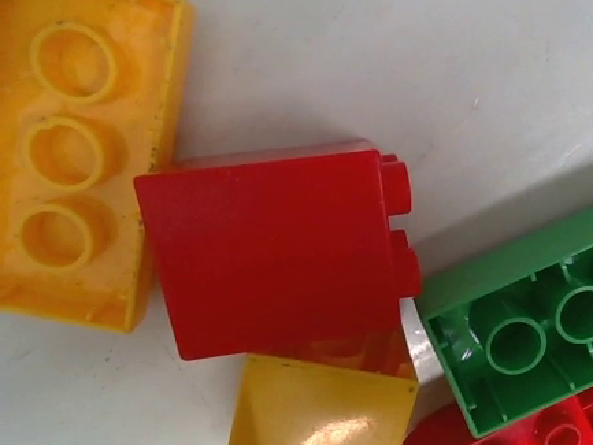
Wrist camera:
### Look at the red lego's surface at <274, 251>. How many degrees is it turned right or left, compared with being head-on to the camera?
8 deg left

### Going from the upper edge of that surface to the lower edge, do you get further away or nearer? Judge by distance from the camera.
further away

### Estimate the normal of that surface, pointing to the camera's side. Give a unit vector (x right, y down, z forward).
[-0.10, 0.20, -0.97]

